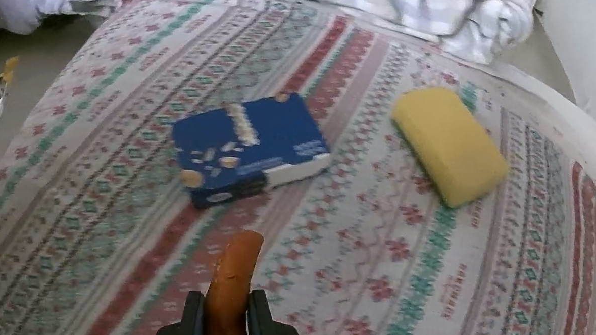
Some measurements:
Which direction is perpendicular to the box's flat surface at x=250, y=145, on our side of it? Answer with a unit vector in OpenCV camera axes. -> x=0.09, y=-0.53, z=-0.84
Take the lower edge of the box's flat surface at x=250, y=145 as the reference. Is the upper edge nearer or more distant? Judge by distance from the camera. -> more distant
